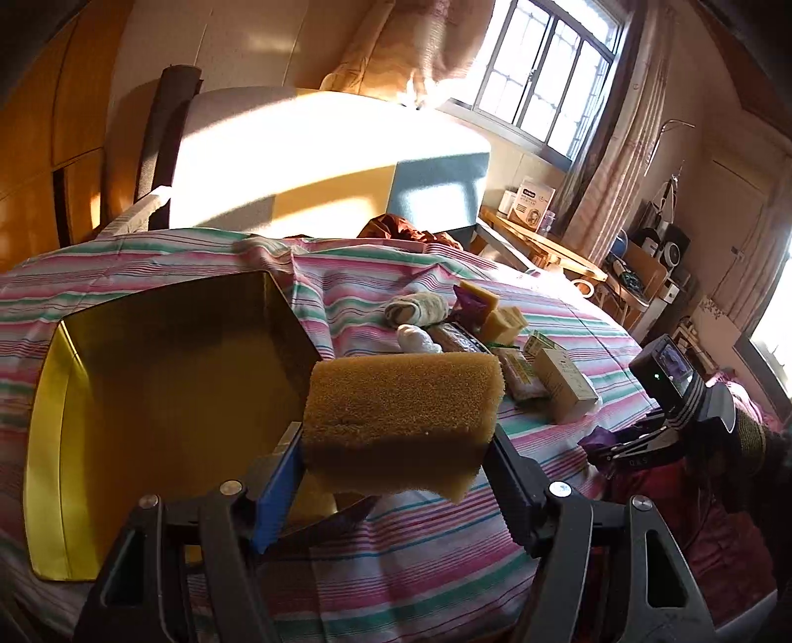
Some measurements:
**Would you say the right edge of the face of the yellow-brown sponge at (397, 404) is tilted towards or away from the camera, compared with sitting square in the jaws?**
towards

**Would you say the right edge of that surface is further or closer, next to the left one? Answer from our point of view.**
closer

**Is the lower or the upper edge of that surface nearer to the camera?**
lower

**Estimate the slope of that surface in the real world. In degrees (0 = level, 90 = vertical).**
23 degrees

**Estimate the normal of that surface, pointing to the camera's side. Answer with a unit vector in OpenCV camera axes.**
x=-0.13, y=-0.73, z=-0.67

